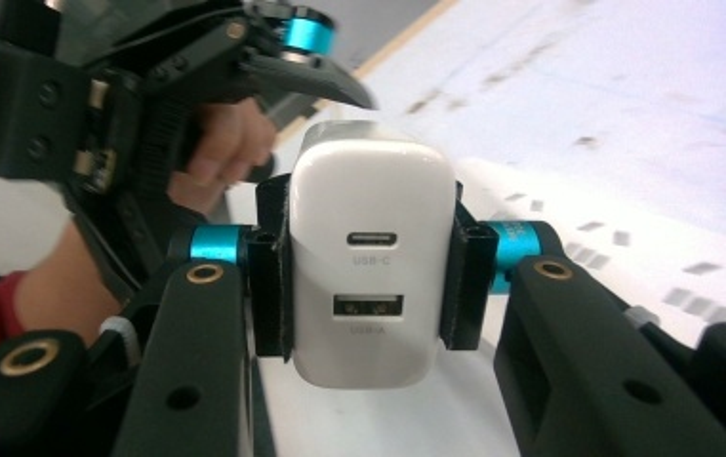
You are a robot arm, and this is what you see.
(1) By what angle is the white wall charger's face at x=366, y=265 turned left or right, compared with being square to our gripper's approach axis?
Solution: left by 1°
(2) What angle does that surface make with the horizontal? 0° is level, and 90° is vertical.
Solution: 68°
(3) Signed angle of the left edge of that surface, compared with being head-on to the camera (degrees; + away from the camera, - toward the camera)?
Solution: -5
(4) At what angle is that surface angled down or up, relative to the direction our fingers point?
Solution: up by 2°
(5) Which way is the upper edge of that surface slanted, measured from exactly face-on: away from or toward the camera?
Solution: toward
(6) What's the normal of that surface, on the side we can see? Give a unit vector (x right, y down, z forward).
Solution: [0.08, 0.28, -0.96]
